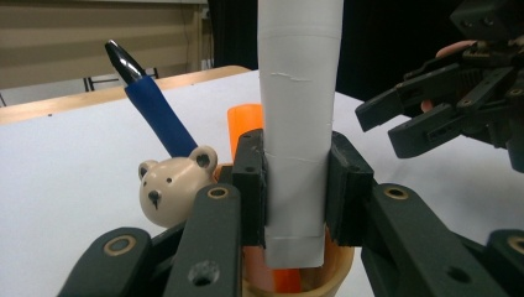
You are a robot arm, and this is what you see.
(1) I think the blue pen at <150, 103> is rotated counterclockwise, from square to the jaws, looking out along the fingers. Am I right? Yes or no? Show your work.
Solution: Ends: lower <187, 155>; upper <107, 41>
Axis, upper to lower (right, down, forward): [0.47, 0.81, 0.34]
Fingers: [0.00, -0.30, 0.95]
Result: yes
